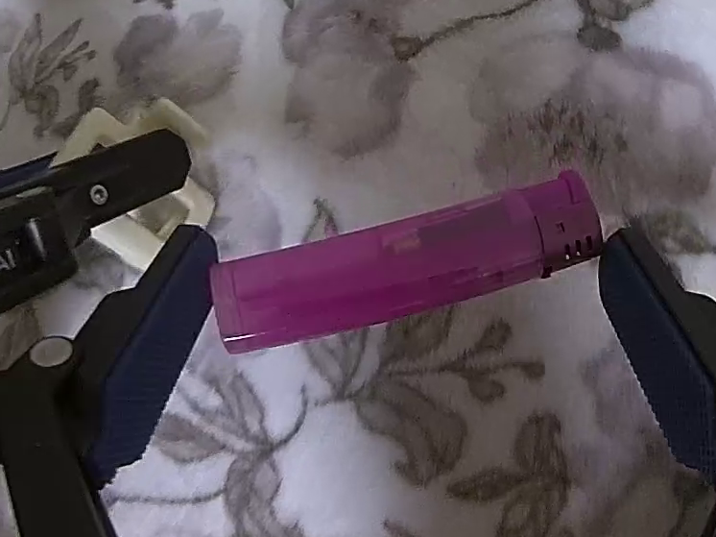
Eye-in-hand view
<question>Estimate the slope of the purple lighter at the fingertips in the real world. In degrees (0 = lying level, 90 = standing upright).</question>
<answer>18 deg</answer>
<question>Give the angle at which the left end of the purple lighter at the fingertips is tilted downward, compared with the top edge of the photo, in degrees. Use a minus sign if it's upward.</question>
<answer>16</answer>
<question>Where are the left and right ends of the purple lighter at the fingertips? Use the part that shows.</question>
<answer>x=215, y=316 and x=595, y=206</answer>
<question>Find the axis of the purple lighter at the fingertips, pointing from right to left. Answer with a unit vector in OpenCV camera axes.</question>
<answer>(-0.96, 0.27, 0.04)</answer>
